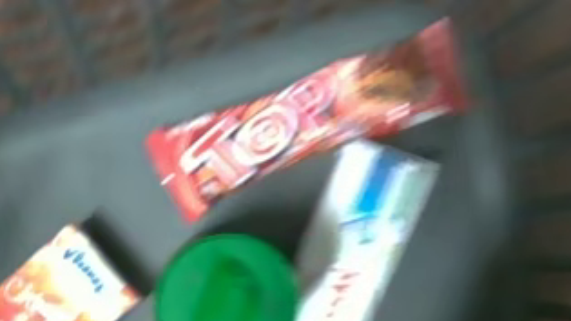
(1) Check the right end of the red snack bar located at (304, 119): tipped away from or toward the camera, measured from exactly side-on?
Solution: away
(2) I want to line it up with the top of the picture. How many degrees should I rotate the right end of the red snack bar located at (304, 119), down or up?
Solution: turn it 21° down
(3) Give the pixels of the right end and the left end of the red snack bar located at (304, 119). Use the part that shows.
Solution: (460, 59) and (158, 175)
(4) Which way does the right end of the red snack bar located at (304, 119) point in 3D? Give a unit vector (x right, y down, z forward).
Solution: x=0.89, y=-0.34, z=0.29
